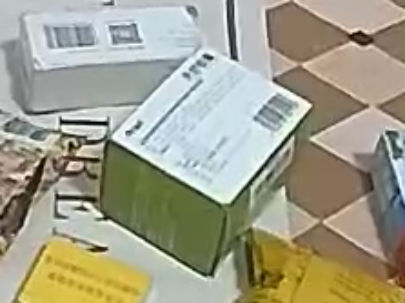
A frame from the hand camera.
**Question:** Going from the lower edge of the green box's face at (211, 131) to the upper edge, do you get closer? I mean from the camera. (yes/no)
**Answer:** No

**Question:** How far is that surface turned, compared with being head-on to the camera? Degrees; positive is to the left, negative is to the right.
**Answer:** -13

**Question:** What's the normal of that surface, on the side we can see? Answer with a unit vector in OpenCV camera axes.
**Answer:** x=0.16, y=-0.64, z=-0.75

